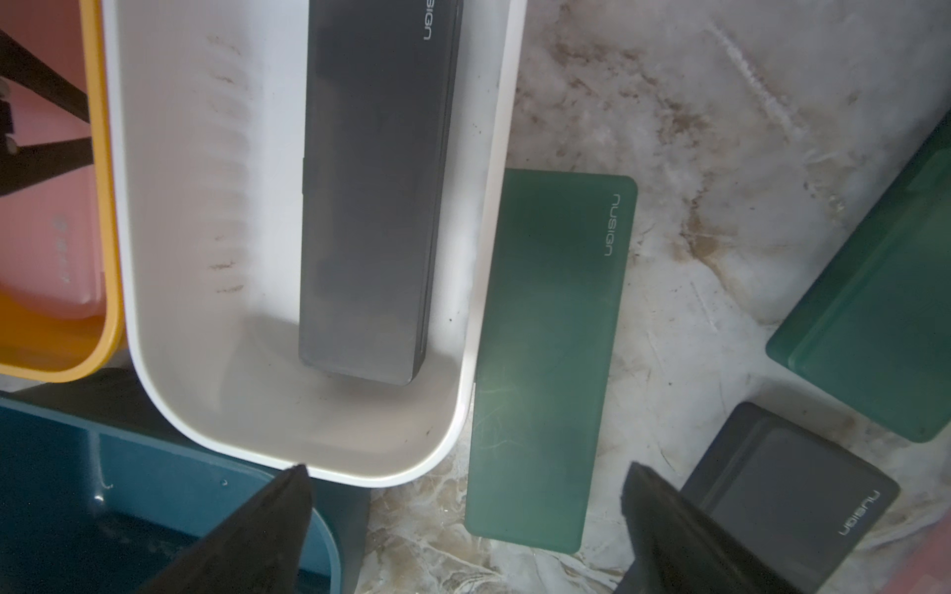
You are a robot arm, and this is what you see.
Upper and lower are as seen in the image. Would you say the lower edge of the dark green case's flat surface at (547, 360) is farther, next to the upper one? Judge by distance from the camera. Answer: yes
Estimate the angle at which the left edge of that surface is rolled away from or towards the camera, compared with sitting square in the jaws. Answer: away by 7°
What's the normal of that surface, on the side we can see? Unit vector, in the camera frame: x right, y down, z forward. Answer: [-0.10, 0.20, -0.97]
